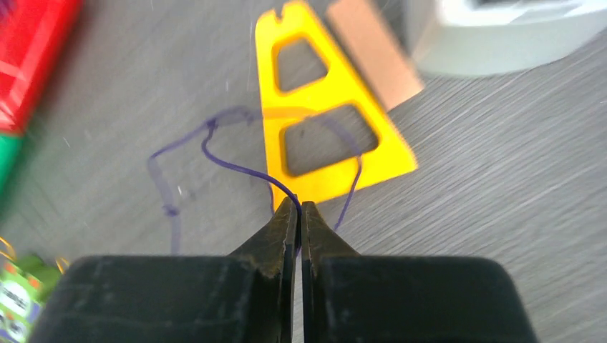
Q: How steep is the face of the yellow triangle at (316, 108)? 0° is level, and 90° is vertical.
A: 1°.
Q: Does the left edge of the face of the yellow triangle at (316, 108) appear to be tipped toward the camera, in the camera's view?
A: No.
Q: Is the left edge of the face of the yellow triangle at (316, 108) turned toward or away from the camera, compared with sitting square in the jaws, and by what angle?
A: 11° away from the camera.
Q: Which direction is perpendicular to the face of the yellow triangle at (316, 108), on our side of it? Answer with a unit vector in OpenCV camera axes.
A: [-0.20, 0.10, -0.98]
